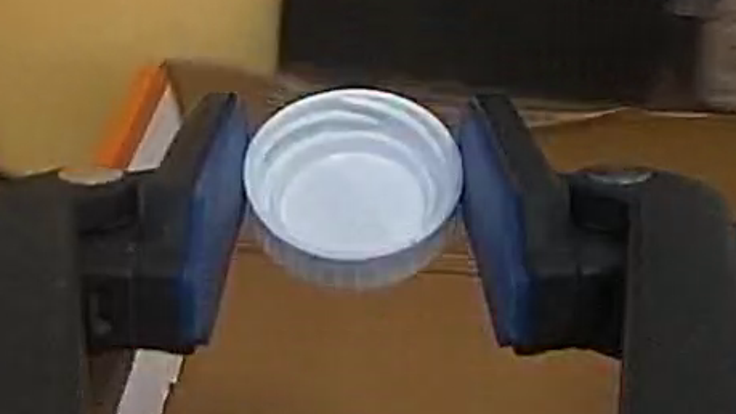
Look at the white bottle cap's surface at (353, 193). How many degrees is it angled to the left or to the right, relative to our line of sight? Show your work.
Normal (right, down, forward): (-0.01, -0.38, -0.92)
Result: 1° to the left
